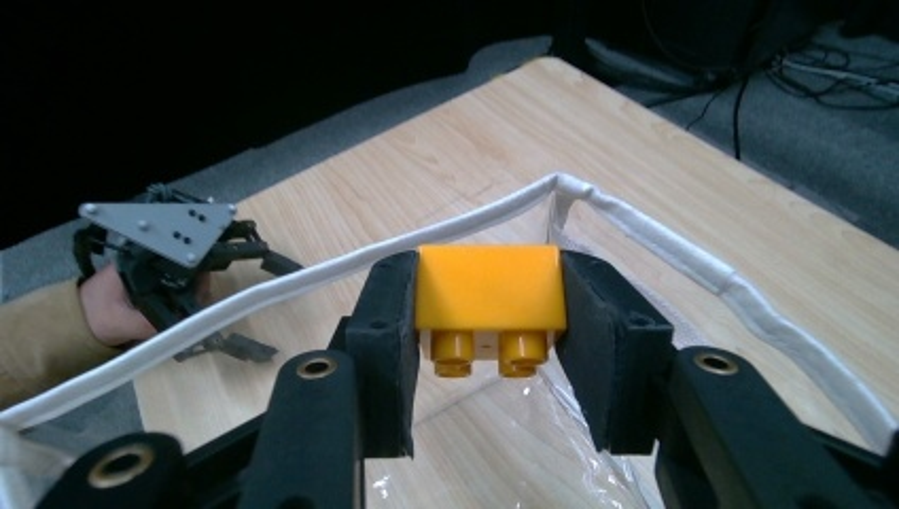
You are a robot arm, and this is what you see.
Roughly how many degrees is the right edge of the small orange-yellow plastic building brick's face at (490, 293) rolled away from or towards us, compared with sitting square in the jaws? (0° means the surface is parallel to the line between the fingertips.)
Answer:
towards us by 1 degree
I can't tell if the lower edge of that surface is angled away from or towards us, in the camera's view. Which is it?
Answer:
towards us
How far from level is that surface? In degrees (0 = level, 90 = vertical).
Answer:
17 degrees
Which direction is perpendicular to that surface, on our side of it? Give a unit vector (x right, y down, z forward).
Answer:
(-0.02, -0.37, -0.93)
